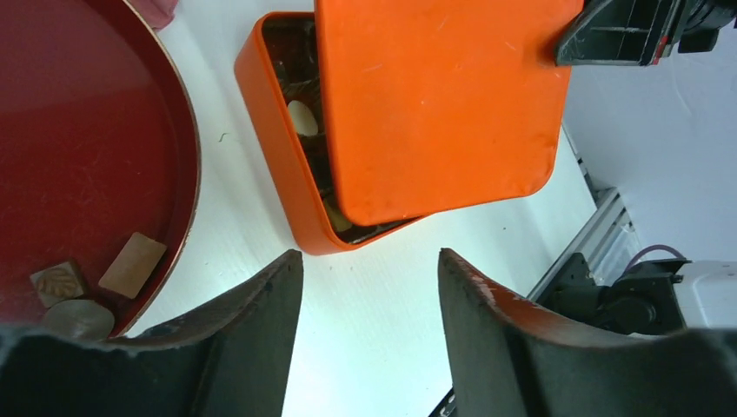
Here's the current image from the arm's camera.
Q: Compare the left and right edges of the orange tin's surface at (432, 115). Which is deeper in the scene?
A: Right.
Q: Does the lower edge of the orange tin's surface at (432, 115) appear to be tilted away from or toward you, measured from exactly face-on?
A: Away.
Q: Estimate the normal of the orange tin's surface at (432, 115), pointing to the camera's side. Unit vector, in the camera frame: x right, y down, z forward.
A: x=0.25, y=0.41, z=-0.88
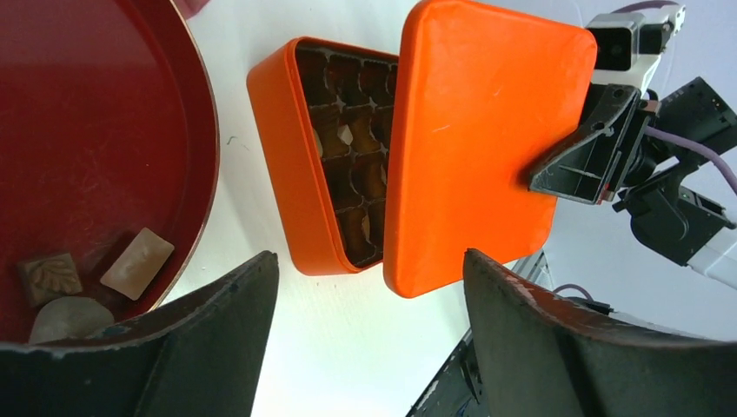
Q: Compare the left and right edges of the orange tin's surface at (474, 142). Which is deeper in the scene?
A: Right.
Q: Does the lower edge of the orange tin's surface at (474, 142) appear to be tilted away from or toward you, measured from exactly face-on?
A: Away.
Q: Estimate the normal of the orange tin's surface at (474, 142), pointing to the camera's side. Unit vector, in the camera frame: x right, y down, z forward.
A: x=0.55, y=0.30, z=-0.78
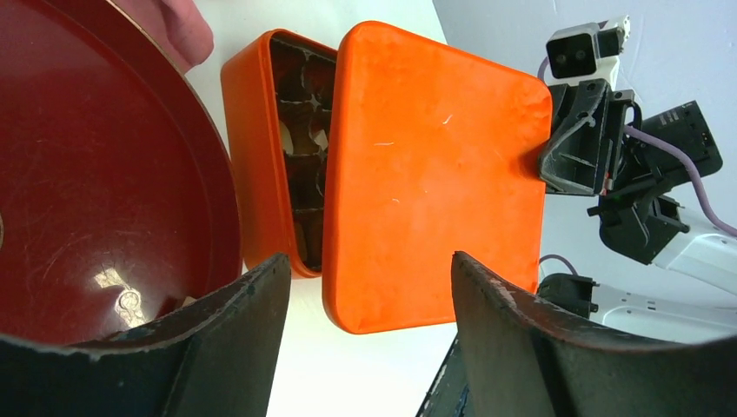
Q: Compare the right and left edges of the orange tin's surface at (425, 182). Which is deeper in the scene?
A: Right.
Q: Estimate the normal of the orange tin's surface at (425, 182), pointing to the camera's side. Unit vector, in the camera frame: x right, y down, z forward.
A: x=0.49, y=0.04, z=-0.87
